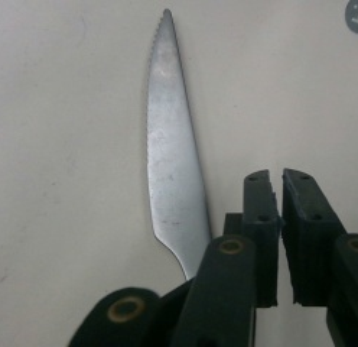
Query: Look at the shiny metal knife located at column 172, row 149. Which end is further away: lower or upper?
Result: upper
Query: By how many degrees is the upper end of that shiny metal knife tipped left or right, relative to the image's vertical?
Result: left by 6 degrees
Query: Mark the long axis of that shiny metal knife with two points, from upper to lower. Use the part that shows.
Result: column 157, row 10 and column 187, row 278
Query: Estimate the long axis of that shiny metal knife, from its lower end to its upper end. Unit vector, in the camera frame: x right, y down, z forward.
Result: [-0.11, -0.96, 0.25]
